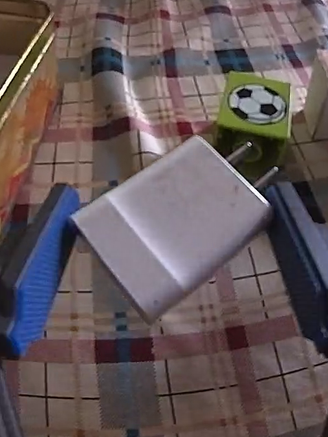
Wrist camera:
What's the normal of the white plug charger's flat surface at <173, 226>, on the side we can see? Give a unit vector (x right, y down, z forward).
[0.07, -0.38, -0.92]
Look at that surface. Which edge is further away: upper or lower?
upper
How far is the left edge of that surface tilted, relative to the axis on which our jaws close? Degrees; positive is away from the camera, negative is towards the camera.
-4
